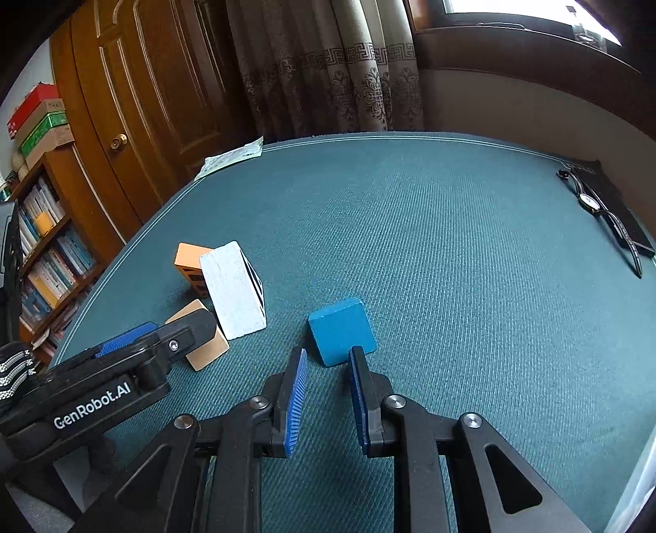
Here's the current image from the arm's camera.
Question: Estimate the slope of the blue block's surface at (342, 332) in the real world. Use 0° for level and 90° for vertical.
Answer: 43 degrees

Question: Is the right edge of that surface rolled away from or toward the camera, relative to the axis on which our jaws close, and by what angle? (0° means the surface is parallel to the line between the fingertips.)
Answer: 2 degrees toward

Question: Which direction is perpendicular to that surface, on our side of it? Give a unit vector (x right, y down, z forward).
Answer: (-0.04, -0.05, -1.00)

